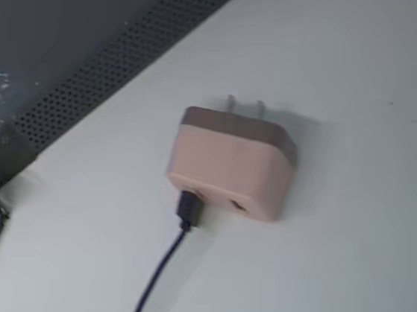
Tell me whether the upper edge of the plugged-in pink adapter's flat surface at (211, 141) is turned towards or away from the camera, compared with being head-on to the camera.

Away

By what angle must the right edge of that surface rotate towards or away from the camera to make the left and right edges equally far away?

Turn it 14° away from the camera

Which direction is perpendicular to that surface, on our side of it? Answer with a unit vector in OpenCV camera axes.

(-0.22, -0.38, -0.90)

